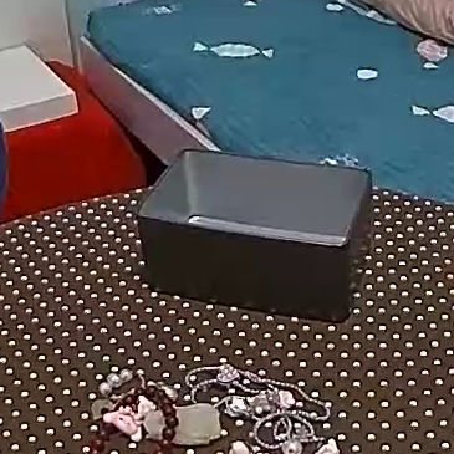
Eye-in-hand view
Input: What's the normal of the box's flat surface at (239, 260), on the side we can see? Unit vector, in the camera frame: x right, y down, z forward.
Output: x=-0.33, y=0.57, z=-0.75
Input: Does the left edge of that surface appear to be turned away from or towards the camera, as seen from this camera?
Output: Away
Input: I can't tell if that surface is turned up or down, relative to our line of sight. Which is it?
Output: Down
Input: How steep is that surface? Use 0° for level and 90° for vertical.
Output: 90 deg
